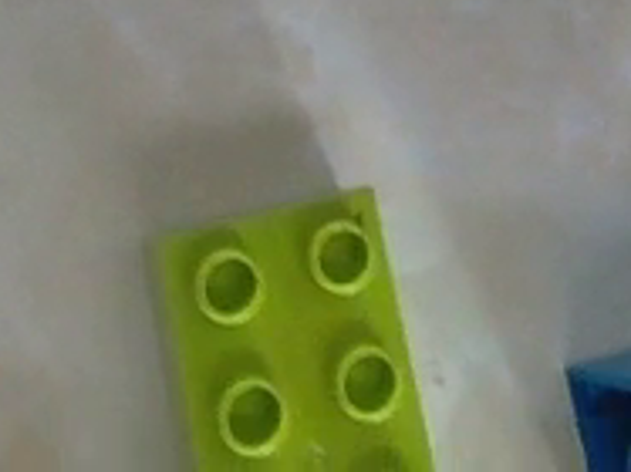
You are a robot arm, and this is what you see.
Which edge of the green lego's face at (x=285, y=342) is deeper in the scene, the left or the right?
Right

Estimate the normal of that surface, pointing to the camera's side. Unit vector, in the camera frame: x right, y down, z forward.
(0.20, -0.04, -0.98)

